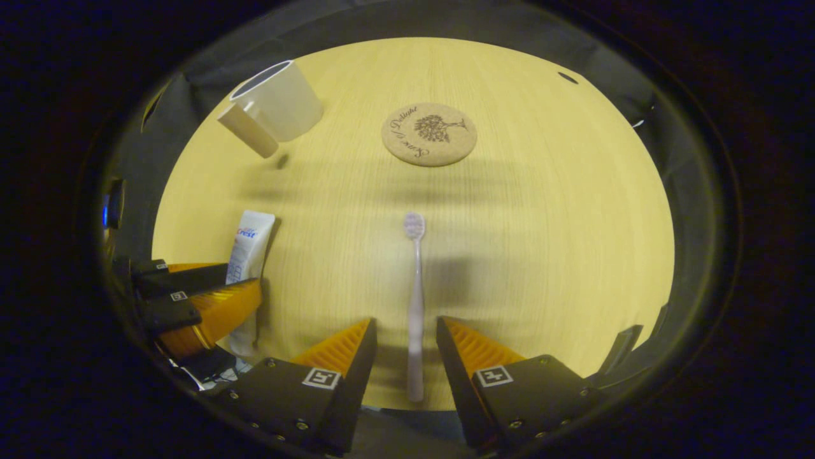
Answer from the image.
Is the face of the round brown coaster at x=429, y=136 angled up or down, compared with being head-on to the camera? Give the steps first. Normal (right, down, forward): x=-0.04, y=-0.19, z=-0.98
Result: Up.
